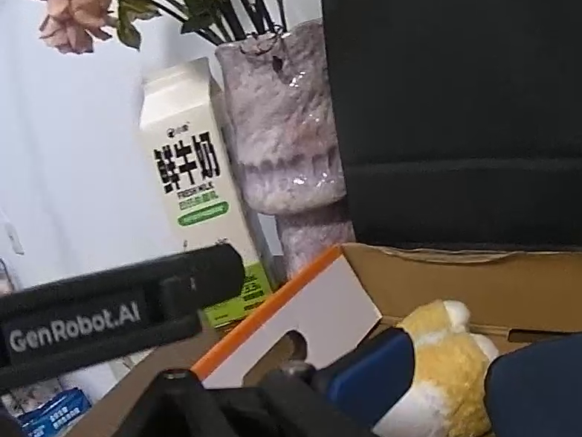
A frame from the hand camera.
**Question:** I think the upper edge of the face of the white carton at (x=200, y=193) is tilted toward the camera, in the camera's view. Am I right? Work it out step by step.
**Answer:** Normal (right, down, forward): x=-0.03, y=0.31, z=-0.95
Result: yes

